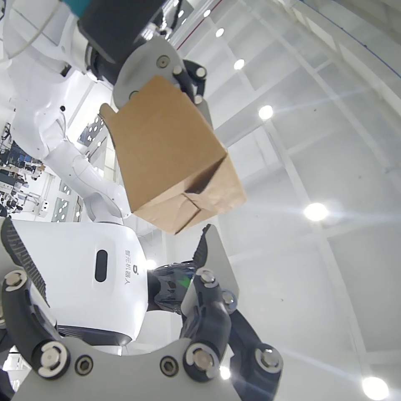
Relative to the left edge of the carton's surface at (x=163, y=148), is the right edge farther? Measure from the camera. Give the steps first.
Normal (right, down, forward): (-0.26, -0.32, -0.91)
Result: no
